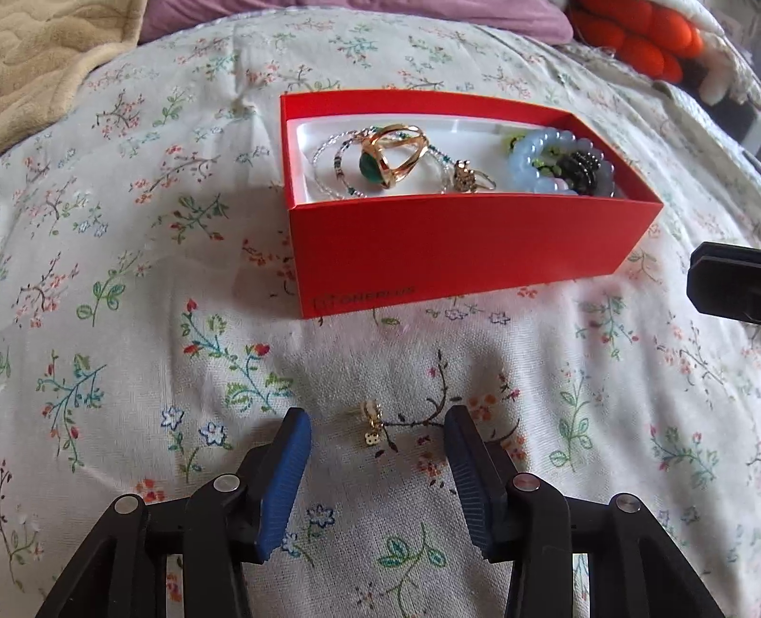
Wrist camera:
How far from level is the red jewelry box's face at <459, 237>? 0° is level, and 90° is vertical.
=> 85°.
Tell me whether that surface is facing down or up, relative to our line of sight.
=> Down.
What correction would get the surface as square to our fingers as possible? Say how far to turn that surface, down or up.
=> Turn it 42° up.
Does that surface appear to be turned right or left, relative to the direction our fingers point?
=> Right.
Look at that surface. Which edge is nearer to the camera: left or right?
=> The left edge.
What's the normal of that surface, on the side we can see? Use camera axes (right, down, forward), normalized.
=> [0.23, 0.81, -0.54]
